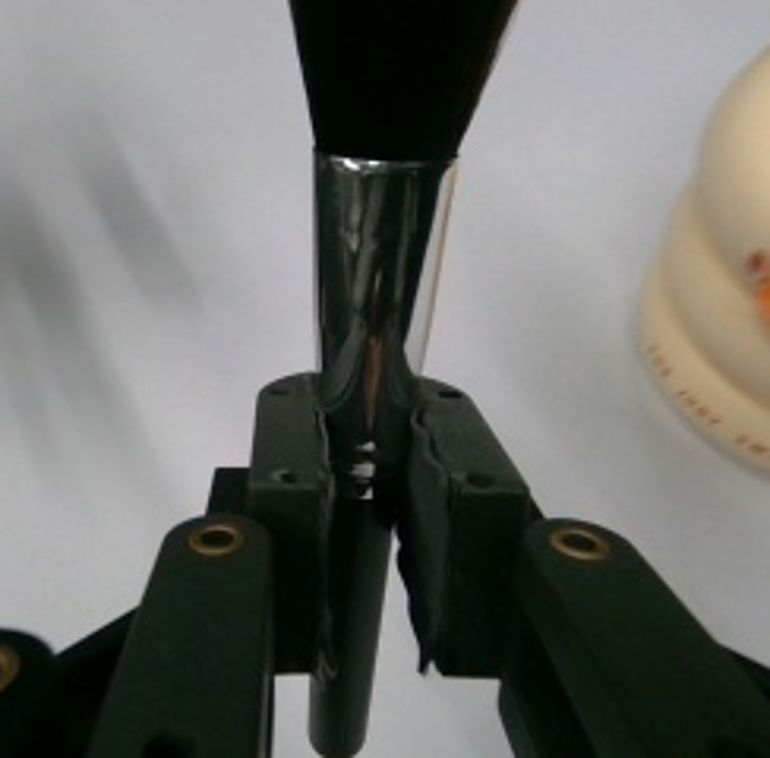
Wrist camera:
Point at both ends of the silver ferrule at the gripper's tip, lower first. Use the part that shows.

360,467 and 387,156

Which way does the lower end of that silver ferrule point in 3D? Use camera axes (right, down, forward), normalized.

[-0.09, 0.87, 0.48]

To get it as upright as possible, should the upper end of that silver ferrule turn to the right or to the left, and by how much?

turn it 17° to the left

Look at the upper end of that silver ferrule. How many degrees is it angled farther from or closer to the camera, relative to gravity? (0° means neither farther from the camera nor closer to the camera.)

31° farther from the camera

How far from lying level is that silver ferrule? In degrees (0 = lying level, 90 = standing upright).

56°

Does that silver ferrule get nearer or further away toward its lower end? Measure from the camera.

further away

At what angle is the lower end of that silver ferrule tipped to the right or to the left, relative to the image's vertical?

5° to the left

